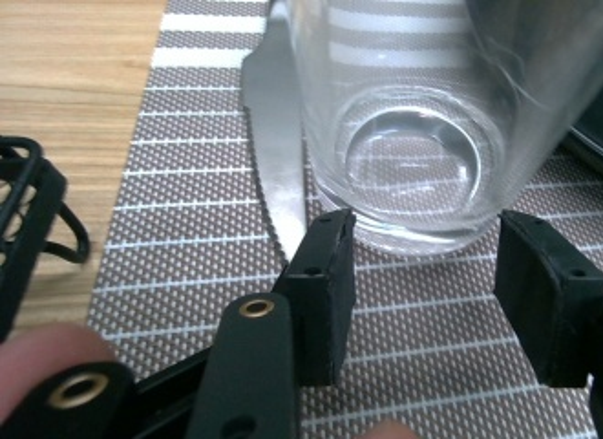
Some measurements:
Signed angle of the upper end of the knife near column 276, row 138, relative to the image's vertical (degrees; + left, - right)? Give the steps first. Ends: upper column 259, row 0; lower column 292, row 260
Result: 7
